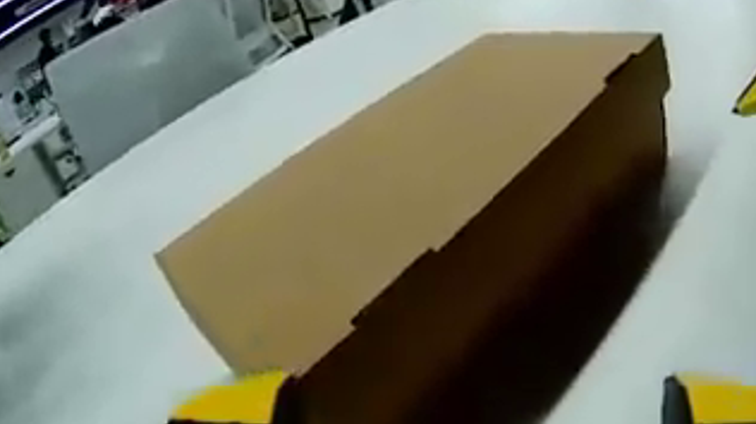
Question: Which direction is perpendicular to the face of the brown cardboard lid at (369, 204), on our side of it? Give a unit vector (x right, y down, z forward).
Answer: x=-0.36, y=-0.78, z=-0.51

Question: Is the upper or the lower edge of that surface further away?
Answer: Upper

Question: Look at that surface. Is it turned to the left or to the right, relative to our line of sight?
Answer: Left

